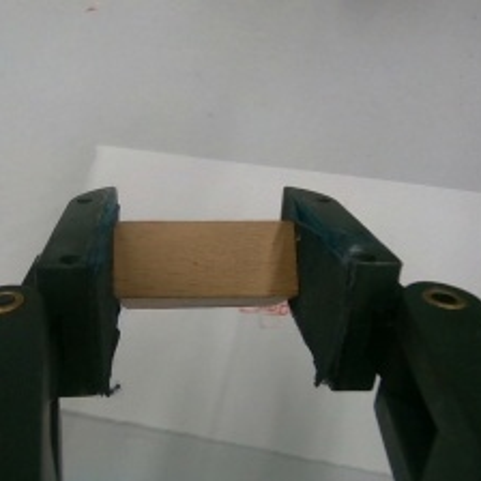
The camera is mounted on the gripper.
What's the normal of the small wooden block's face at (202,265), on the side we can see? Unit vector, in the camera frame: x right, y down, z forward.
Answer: [0.17, -0.29, -0.94]
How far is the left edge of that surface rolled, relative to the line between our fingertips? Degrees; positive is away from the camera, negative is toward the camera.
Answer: -2
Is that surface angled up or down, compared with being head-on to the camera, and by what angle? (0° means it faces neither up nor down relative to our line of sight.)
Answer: up by 14 degrees
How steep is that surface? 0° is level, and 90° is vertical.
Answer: 9 degrees
